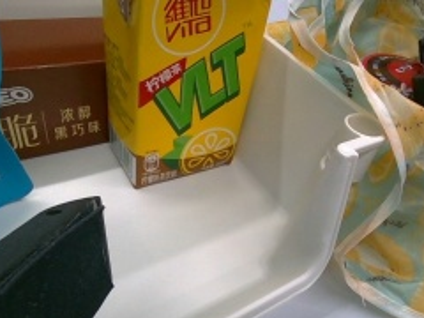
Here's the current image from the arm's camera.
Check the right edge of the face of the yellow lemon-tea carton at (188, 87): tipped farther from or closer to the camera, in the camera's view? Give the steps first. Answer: Normal (right, down, forward): (0.47, 0.60, -0.65)
Result: farther
